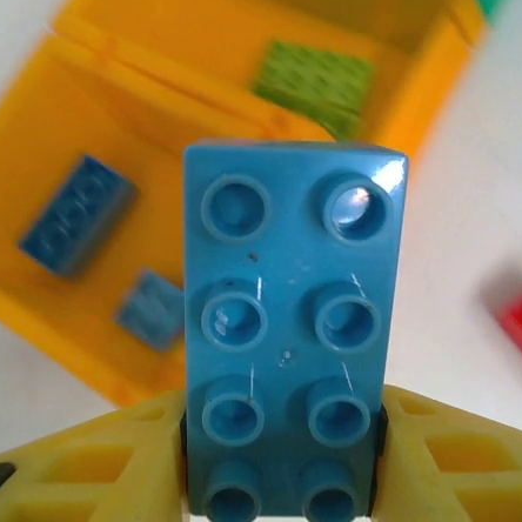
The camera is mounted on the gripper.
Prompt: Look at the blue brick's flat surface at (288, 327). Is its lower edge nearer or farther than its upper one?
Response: farther

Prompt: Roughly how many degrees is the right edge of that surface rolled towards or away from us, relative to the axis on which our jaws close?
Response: 3° away from us

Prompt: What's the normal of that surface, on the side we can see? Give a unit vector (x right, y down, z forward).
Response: x=0.01, y=0.25, z=-0.97

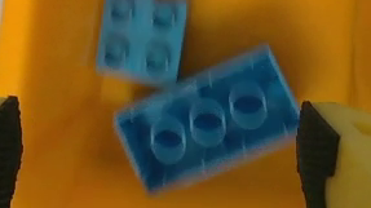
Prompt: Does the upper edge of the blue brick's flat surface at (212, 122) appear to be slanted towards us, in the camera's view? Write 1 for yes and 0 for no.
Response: 1

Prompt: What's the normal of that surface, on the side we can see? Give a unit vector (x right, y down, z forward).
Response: x=-0.12, y=0.22, z=-0.97

